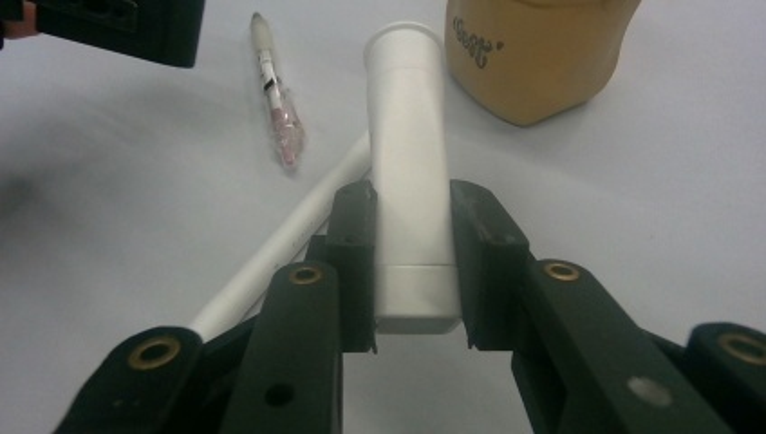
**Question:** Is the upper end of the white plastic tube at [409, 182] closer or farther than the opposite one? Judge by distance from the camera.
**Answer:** farther

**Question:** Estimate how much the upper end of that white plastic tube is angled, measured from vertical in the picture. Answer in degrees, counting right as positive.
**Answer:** -3

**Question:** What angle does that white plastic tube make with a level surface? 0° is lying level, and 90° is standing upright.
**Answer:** 11°

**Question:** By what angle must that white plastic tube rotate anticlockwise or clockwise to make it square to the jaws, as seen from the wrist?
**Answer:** turn it clockwise by 1°

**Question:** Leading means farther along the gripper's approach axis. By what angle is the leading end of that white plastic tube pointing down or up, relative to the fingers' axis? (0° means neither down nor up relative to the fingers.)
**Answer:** up by 48°

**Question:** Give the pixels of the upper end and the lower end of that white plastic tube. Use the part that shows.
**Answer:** [401, 23] and [415, 333]

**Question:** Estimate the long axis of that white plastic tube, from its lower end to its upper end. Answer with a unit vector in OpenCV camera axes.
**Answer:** x=-0.01, y=-0.91, z=0.41

